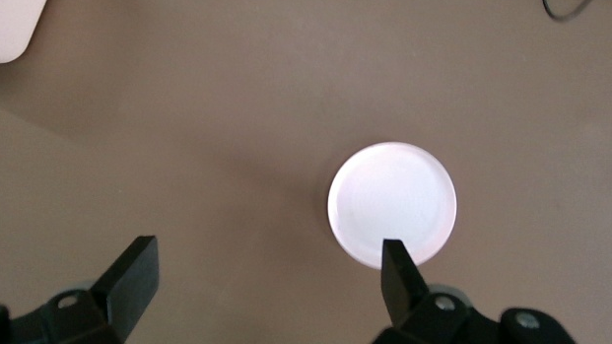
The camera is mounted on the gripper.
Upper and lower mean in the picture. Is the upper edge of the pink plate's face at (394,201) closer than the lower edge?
yep
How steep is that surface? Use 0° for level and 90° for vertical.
1 deg
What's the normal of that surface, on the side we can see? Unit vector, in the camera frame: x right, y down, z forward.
[-0.03, 0.19, -0.98]
